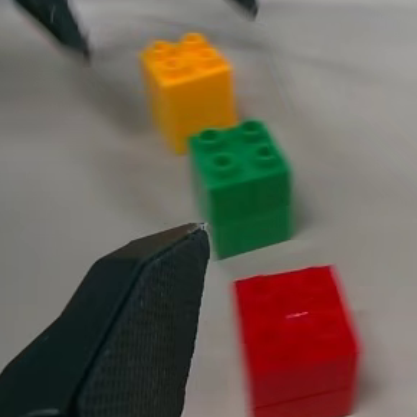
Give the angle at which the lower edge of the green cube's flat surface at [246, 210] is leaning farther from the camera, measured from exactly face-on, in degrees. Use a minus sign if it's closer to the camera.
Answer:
42
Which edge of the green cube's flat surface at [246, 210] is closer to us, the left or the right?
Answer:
Left.
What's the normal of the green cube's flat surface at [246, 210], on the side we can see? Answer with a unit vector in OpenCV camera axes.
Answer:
x=0.24, y=0.64, z=-0.73
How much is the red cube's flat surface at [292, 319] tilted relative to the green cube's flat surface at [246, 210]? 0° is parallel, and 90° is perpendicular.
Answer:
84°.
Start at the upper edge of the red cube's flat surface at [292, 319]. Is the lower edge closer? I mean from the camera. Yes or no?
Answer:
Yes.
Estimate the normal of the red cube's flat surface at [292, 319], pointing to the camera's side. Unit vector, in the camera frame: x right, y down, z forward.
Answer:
x=-0.11, y=-0.65, z=-0.75
